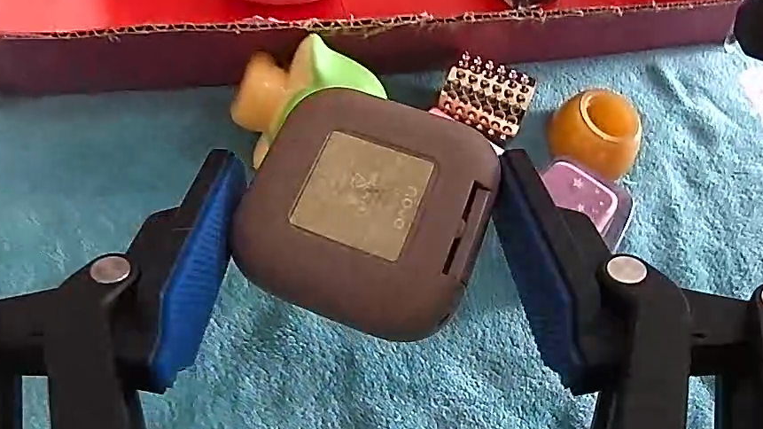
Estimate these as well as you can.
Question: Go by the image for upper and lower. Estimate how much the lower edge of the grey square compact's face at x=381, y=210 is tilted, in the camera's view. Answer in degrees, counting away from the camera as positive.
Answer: -15

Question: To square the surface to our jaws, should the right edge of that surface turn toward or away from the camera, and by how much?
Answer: 0 deg.

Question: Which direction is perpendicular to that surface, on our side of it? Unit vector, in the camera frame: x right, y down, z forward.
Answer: x=0.04, y=-0.25, z=-0.97

